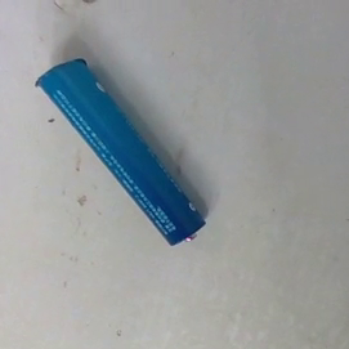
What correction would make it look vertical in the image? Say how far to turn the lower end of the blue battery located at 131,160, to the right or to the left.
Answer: turn it left by 37°
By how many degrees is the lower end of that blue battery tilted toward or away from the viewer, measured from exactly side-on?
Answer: toward by 5°
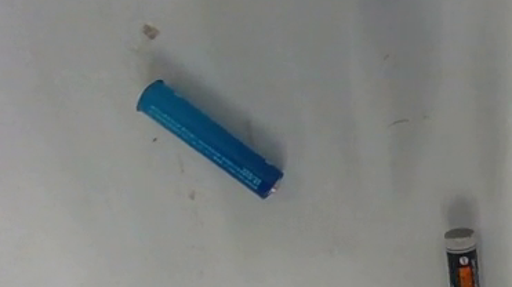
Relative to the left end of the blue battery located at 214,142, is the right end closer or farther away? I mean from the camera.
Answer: closer
